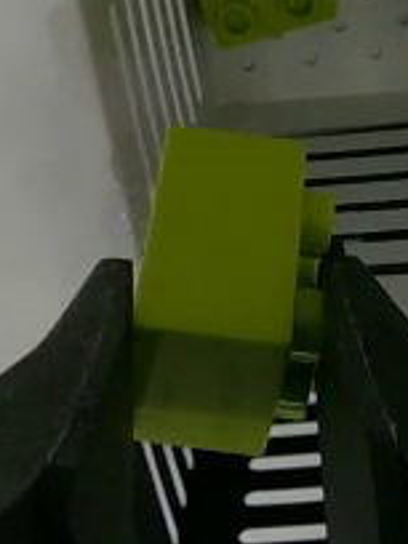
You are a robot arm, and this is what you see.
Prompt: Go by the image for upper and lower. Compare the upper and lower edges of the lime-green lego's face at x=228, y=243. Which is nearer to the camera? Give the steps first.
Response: Normal (right, down, forward): x=0.00, y=-0.31, z=-0.95
Result: the lower edge

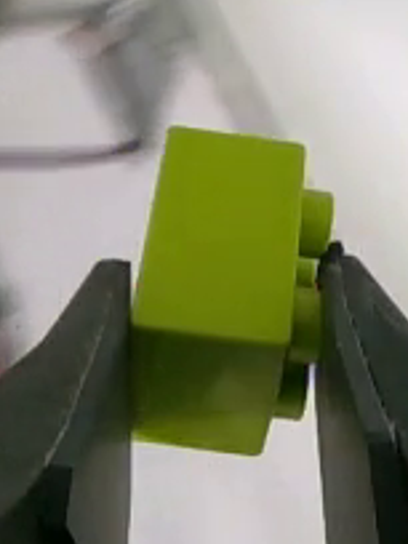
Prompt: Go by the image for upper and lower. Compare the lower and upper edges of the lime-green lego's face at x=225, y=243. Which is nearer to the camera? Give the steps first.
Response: Normal (right, down, forward): x=-0.01, y=-0.56, z=-0.83
Result: the lower edge

